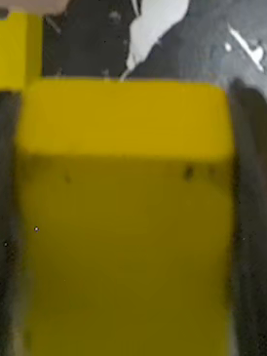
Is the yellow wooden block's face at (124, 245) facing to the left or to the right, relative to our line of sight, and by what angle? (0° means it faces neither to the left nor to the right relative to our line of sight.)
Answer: to the left by 6°
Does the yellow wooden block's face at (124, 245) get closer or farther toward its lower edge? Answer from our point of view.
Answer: farther
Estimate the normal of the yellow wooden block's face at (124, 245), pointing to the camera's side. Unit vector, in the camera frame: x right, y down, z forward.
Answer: [-0.06, 0.61, -0.79]
